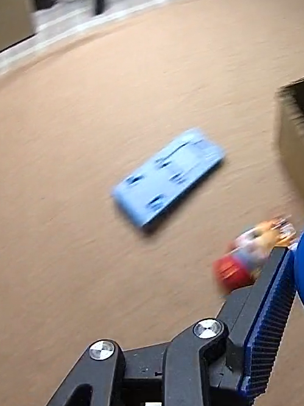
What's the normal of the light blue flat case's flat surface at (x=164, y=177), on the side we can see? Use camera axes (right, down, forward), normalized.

(-0.20, -0.50, -0.84)

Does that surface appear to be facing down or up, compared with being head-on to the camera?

up

